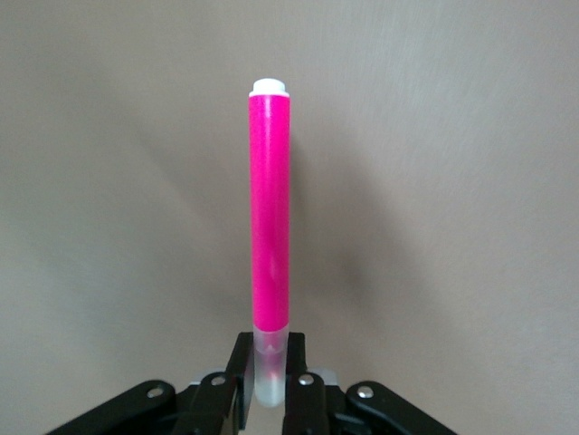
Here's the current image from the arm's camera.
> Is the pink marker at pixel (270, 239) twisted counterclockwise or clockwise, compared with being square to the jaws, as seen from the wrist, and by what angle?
Clockwise by 2 deg.
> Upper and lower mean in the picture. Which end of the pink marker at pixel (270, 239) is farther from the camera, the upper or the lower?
The lower end.
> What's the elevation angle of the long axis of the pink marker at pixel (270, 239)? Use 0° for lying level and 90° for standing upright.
1 deg.
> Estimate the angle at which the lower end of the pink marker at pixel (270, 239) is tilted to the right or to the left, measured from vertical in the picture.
0 deg.
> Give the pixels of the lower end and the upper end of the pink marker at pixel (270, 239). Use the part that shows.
(271, 406) and (269, 79)
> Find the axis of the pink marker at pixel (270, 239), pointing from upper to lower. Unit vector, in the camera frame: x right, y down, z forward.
(-0.01, 0.96, 0.26)
